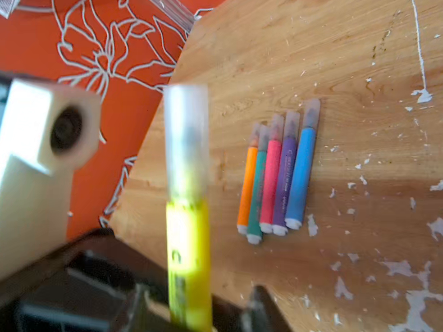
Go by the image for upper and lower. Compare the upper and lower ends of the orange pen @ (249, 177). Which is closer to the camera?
the lower end
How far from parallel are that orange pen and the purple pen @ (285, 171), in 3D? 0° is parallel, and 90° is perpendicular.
5 degrees
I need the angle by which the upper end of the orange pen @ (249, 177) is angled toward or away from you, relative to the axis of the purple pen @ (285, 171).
4 degrees away from me
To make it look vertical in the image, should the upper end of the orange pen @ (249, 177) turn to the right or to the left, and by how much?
turn it 8 degrees to the left
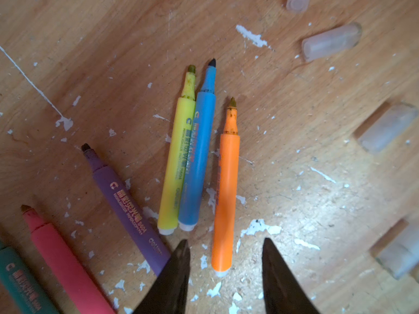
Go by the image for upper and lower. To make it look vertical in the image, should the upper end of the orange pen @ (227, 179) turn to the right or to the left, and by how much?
turn it 4 degrees to the left
